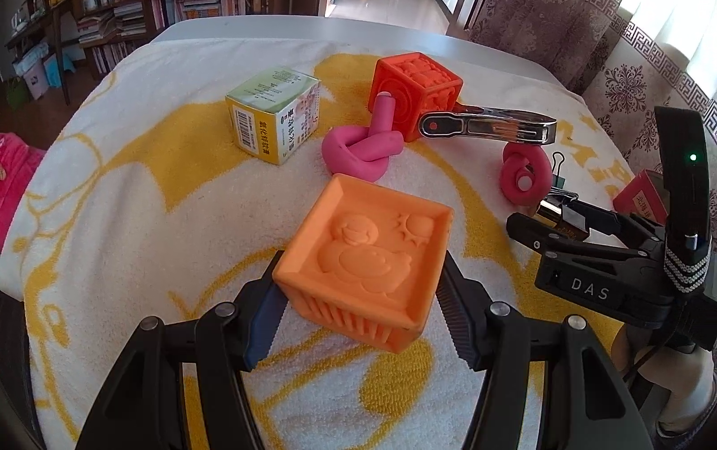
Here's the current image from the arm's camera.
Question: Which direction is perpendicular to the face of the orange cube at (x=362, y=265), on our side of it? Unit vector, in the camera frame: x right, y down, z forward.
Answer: (0.04, -0.60, -0.80)

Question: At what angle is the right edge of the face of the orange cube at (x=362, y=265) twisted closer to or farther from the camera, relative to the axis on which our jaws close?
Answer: farther by 2°

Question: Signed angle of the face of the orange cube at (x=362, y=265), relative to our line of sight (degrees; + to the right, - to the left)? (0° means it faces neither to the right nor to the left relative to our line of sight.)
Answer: 3

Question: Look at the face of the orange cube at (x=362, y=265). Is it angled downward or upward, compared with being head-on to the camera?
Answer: up

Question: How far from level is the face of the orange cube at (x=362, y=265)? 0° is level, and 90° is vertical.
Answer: 9°

